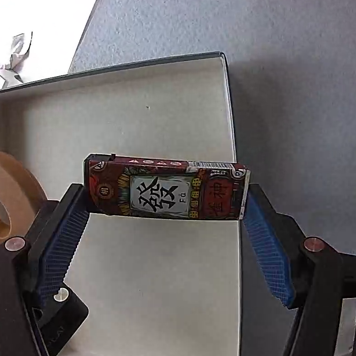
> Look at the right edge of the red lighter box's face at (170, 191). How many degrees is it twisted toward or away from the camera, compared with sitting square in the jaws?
Toward the camera by 2 degrees
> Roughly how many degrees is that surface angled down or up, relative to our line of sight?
Down by 23 degrees
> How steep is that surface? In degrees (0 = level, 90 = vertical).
14 degrees
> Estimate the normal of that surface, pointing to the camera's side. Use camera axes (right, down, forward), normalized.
[0.01, 0.34, -0.94]
